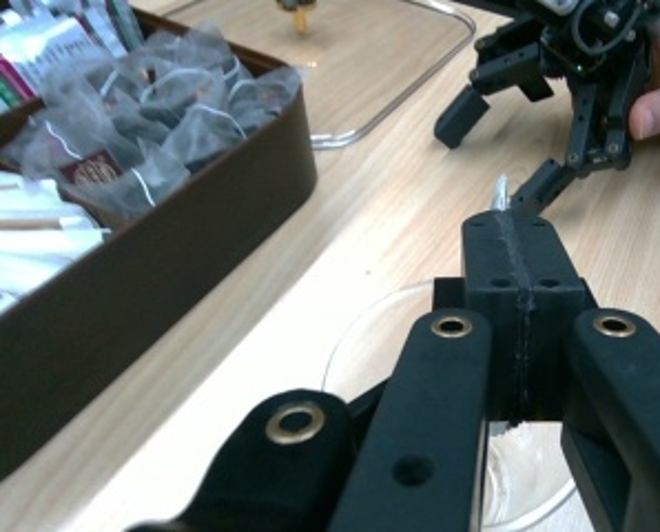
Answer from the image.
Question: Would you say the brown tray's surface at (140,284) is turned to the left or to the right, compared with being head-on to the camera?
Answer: right

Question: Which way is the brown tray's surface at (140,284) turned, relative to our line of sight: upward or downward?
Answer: down

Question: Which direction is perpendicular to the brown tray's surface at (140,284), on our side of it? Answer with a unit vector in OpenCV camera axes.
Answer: [0.79, 0.40, -0.46]

